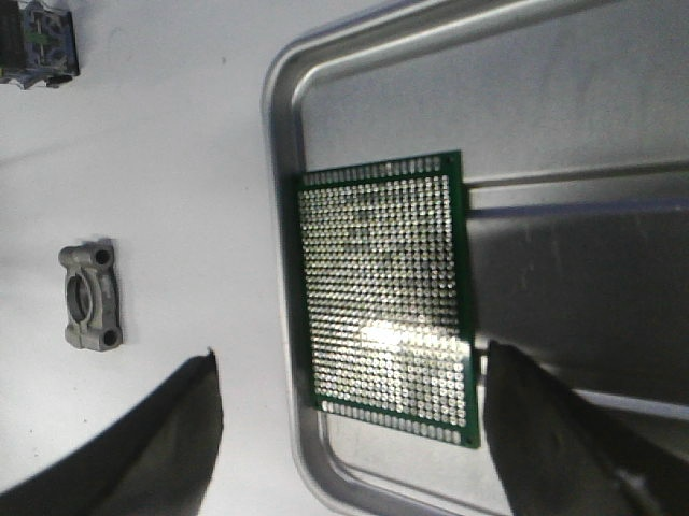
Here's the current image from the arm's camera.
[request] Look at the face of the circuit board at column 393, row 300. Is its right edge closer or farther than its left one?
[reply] closer
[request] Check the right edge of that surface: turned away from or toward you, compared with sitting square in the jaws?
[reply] toward me
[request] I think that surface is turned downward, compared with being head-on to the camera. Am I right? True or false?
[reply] true
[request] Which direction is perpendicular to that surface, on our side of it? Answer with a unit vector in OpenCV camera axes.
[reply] x=-0.63, y=0.13, z=-0.76
